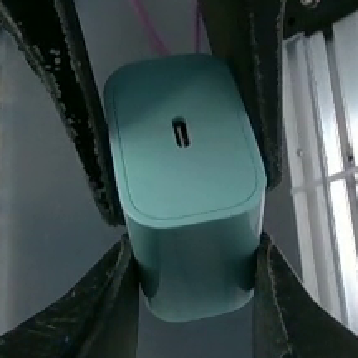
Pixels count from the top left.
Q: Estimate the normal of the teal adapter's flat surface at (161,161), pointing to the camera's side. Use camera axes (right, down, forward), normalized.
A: [-0.07, -0.58, -0.81]
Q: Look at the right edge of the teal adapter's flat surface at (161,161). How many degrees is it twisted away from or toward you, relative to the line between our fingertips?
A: Toward me by 1 deg.
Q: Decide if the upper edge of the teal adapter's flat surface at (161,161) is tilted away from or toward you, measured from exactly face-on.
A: Away from me.
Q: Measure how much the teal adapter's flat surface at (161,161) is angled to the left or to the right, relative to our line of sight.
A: To the left by 7 deg.
